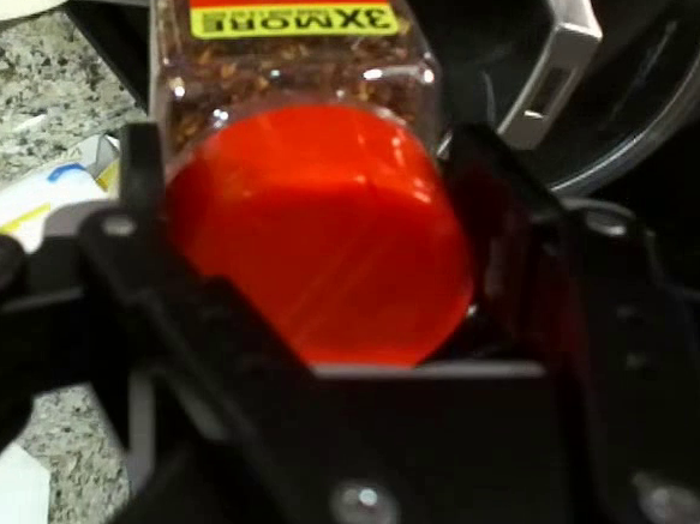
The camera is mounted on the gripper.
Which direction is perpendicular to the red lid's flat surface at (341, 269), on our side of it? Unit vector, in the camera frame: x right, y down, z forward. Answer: [0.18, 0.58, -0.79]
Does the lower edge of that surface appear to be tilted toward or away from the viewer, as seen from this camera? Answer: away
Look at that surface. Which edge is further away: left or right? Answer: right
